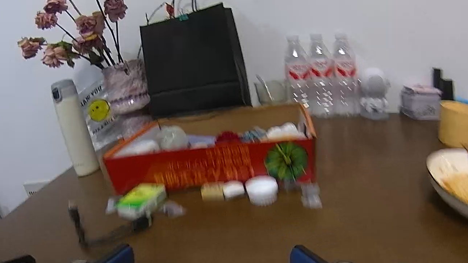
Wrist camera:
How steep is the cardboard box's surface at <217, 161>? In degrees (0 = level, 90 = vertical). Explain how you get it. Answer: Normal (right, down, forward): (-0.15, 0.32, -0.94)
Up: (-0.16, -0.95, -0.26)
Result: 88°
